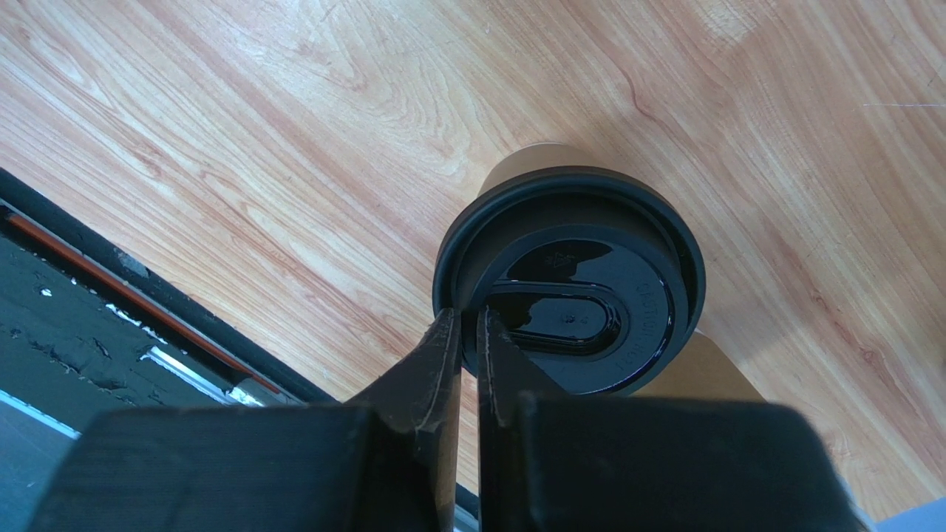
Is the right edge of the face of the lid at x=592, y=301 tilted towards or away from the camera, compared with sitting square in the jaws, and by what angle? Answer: towards the camera by 2 degrees
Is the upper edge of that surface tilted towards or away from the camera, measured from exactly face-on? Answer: towards the camera
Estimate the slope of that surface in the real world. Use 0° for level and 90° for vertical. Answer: 3 degrees
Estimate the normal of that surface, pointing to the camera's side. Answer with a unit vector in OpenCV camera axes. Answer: [-0.03, 0.51, -0.86]
